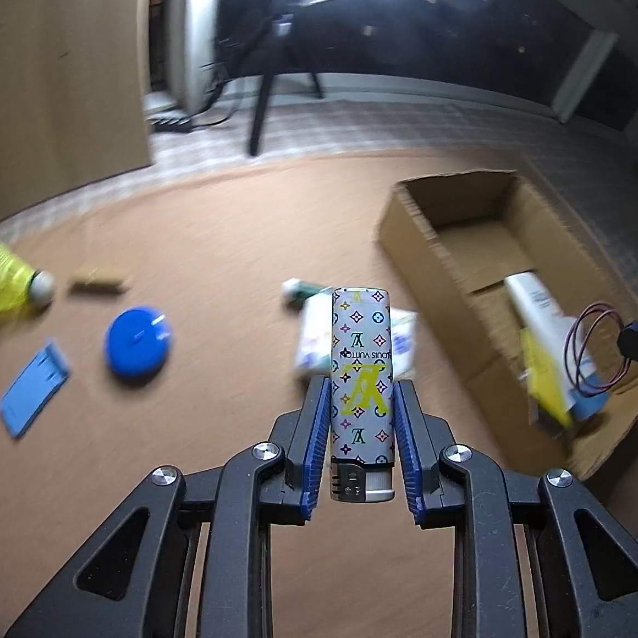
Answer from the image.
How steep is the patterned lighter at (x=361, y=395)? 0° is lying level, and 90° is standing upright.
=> 10°.
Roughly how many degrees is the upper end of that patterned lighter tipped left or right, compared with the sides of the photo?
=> Left by 2°.
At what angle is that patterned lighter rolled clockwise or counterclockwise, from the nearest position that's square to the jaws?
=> Counterclockwise by 2°.
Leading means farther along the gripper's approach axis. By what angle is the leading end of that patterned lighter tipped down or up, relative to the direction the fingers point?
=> Up by 53°.
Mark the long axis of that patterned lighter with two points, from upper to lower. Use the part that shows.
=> (x=358, y=287) and (x=364, y=502)
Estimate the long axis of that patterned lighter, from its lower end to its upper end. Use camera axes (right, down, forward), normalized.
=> (0.02, -0.95, 0.31)
